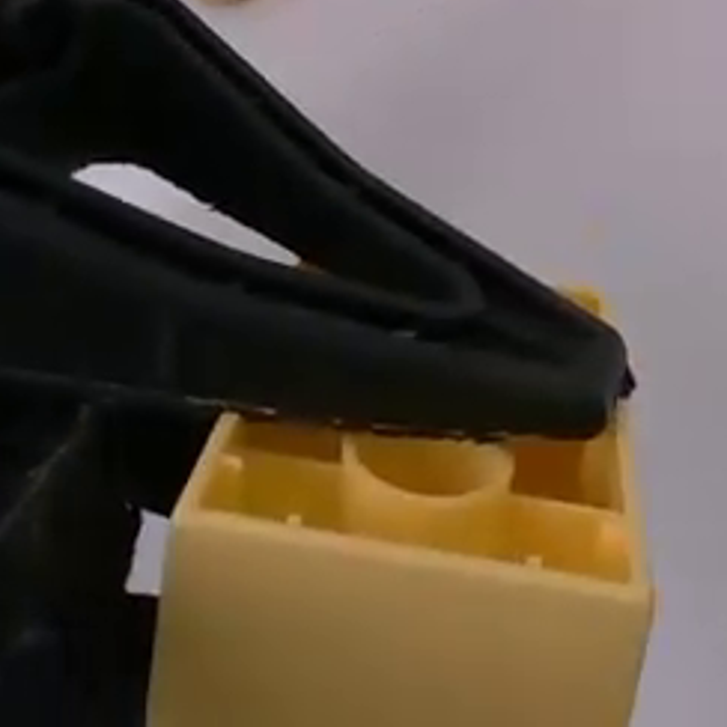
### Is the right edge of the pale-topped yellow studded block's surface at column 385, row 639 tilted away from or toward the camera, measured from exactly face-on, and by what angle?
5° toward the camera

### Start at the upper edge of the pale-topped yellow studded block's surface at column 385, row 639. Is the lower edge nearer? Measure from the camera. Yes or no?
no

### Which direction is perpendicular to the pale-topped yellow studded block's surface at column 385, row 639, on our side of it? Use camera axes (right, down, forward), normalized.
x=-0.09, y=0.50, z=-0.86

